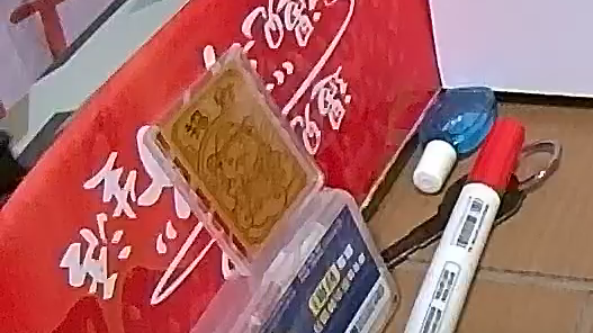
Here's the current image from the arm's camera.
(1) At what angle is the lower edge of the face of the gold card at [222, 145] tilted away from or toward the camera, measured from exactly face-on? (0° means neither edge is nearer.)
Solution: away from the camera by 2°
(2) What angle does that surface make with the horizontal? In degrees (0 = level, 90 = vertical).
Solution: 87°
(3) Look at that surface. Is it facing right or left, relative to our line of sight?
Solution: right
